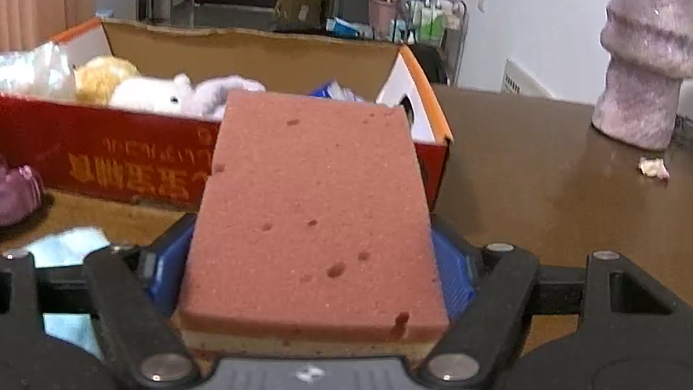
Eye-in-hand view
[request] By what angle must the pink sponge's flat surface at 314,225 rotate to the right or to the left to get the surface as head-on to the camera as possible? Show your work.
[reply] Normal (right, down, forward): x=0.13, y=-0.69, z=-0.71
Result: turn it 7° left
